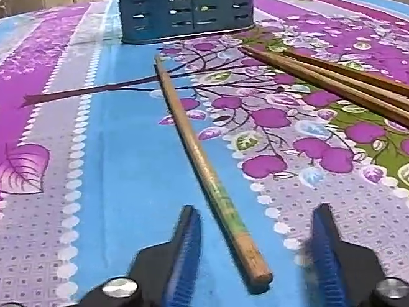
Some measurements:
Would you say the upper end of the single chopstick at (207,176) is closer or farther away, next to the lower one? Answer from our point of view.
Farther away

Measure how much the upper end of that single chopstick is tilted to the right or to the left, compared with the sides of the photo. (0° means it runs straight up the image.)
26 degrees left

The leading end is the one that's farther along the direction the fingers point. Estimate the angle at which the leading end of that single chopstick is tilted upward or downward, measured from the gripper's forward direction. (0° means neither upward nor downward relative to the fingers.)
10 degrees up

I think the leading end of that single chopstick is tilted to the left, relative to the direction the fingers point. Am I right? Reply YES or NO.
YES

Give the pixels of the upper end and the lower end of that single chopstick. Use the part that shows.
(153,58) and (266,291)

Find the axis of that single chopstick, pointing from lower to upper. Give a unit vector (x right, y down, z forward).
(-0.25, -0.49, 0.84)

